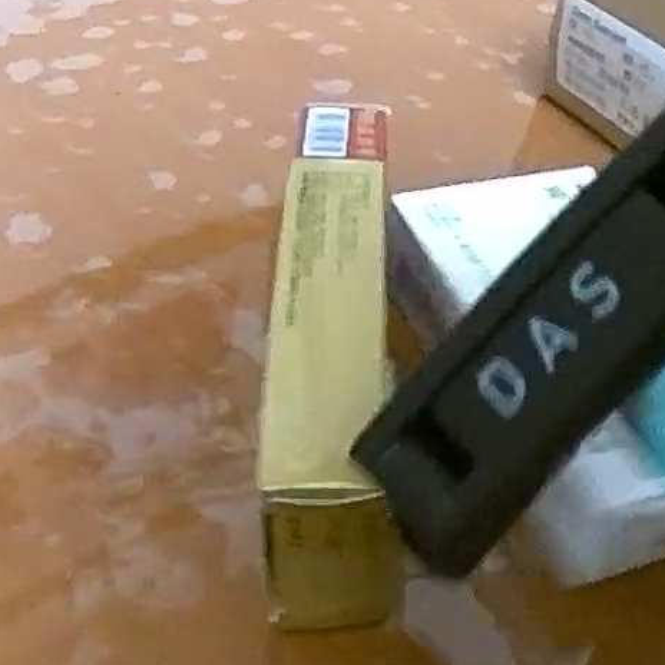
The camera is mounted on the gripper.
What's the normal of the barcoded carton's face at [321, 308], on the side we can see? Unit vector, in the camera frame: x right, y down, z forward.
x=0.04, y=-0.76, z=-0.65
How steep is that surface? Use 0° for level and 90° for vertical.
1°
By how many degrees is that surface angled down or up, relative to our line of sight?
51° up
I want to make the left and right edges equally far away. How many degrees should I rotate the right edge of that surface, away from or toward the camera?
turn it 3° toward the camera
